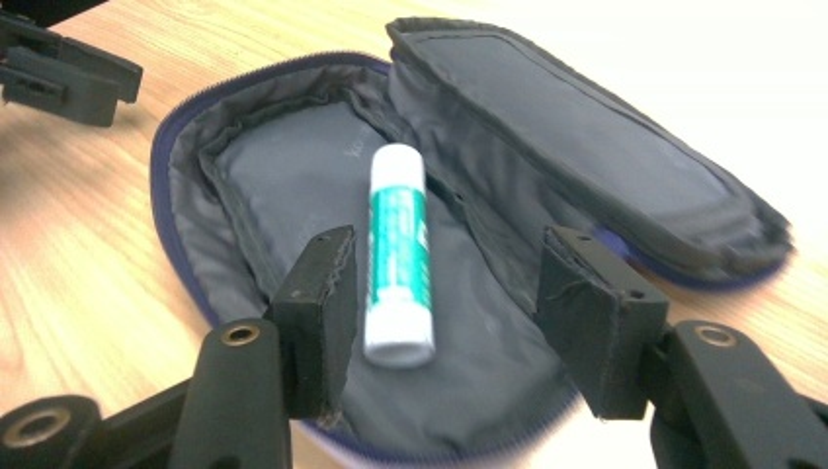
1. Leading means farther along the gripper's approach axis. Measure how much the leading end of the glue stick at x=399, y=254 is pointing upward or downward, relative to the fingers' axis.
37 deg up
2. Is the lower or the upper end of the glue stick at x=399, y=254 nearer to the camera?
lower
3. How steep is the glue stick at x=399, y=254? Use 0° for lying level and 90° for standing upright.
1 deg
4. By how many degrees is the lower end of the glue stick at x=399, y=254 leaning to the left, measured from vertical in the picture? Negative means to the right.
0
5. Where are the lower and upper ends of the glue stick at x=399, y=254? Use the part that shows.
x=399, y=366 and x=399, y=145
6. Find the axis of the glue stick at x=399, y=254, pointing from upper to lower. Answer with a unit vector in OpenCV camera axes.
x=0.02, y=0.82, z=-0.57
